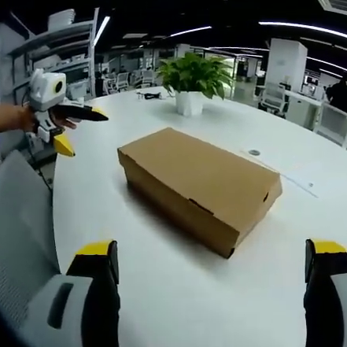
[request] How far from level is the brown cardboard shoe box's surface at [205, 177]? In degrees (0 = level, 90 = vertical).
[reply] 1 degree
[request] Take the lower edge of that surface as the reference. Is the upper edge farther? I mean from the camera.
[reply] yep
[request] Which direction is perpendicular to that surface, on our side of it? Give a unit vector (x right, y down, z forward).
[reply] (-0.06, -0.79, -0.61)
